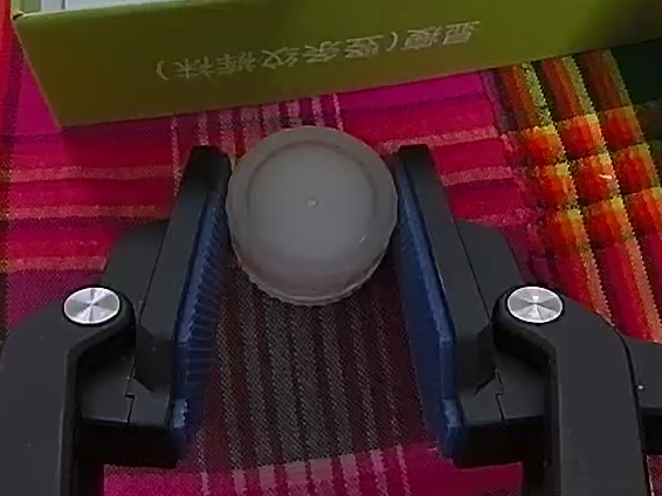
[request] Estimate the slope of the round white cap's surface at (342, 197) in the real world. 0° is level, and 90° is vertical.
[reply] 6°.
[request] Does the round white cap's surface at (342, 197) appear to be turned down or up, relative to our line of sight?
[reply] Up.
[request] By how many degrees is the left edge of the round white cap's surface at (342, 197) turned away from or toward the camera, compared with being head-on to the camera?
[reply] Toward the camera by 1°.
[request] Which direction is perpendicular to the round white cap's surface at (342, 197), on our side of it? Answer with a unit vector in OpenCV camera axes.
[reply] x=0.00, y=-0.32, z=-0.95
